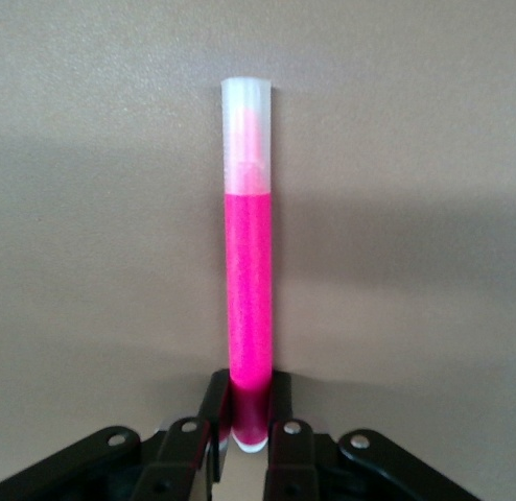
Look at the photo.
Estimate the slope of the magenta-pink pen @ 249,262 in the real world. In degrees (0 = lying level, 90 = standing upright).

2 degrees

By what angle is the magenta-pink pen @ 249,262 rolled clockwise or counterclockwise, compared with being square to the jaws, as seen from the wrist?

0 degrees

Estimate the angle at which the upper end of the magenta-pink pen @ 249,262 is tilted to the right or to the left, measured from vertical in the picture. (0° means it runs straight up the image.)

Left by 2 degrees

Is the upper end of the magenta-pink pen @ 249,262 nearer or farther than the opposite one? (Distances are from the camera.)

Nearer

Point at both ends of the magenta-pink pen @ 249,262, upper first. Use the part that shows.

244,77 and 254,451

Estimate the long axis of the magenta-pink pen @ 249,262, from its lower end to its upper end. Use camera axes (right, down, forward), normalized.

[-0.02, -0.98, -0.20]

